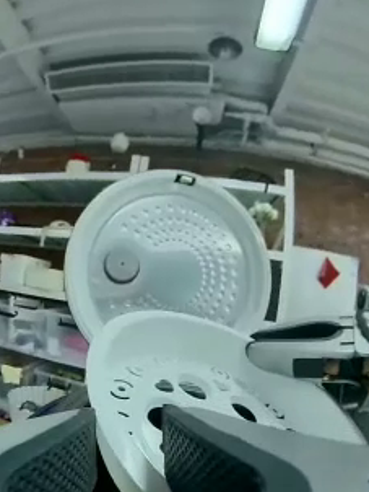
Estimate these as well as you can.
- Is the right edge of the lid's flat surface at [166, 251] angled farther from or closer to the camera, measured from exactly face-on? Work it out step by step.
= Normal (right, down, forward): [0.35, -0.18, -0.92]
Result: Farther.
